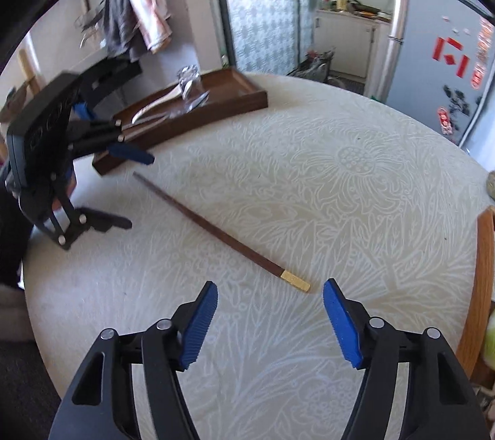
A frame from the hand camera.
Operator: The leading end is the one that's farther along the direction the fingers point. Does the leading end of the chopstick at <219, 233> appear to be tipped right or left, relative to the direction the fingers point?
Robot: Left
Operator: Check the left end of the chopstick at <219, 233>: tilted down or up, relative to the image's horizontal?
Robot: Up
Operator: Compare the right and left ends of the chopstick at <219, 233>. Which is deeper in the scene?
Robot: The left end
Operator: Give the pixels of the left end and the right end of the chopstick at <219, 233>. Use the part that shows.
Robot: <133, 173> and <308, 289>
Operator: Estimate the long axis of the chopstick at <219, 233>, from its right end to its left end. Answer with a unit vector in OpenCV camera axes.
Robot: x=-0.79, y=-0.45, z=0.43
